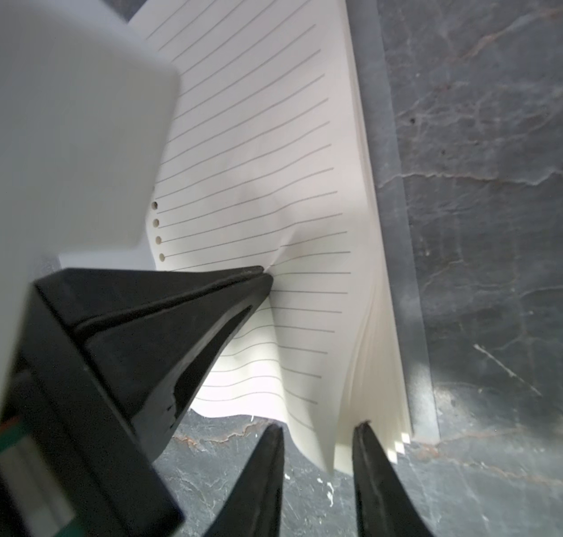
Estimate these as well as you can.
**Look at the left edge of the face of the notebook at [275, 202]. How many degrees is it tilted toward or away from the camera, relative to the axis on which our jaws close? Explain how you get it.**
Normal (right, down, forward): (-0.61, 0.16, -0.78)
Line between the fingertips: (0.99, 0.01, -0.12)
Result: 30 degrees away

